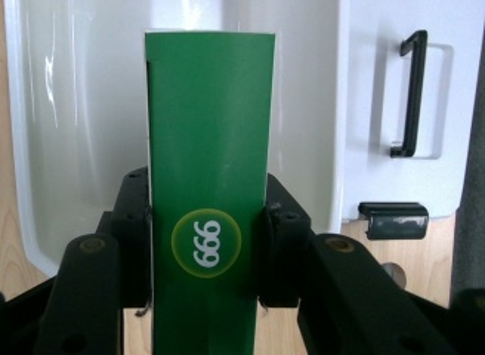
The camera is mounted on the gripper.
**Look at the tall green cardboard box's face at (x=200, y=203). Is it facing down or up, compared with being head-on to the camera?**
down

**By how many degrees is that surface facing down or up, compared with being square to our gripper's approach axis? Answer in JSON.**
{"direction": "up", "degrees": 7}

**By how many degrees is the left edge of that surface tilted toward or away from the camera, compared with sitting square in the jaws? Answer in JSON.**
{"direction": "away", "degrees": 1}

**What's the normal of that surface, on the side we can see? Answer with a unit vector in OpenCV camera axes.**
(0.20, 0.19, -0.96)

